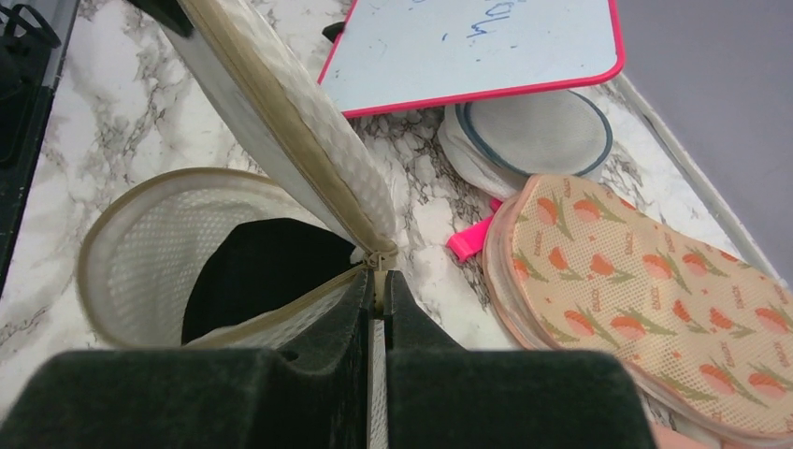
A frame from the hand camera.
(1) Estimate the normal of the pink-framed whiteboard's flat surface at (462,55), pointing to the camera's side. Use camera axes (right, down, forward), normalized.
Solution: (-0.32, -0.55, -0.77)
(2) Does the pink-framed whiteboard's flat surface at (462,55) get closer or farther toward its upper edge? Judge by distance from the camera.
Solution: Farther.
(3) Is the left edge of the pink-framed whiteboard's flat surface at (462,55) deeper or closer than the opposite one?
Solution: Deeper.
